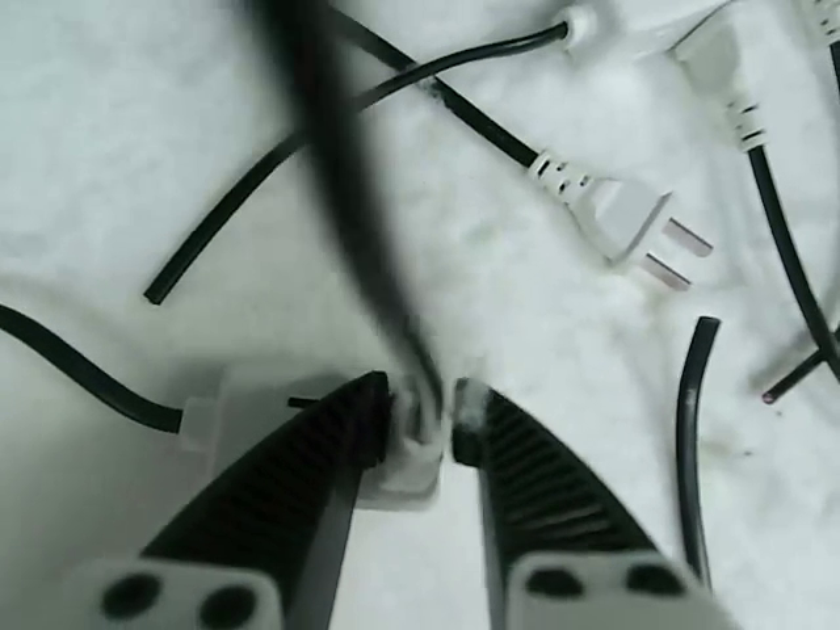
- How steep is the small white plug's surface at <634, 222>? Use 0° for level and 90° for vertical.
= 5°.
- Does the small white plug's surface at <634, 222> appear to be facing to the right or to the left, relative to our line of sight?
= Right.
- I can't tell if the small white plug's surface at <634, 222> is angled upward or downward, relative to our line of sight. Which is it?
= Up.
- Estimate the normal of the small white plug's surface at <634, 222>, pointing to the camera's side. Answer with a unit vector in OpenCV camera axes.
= [0.18, -0.10, -0.98]
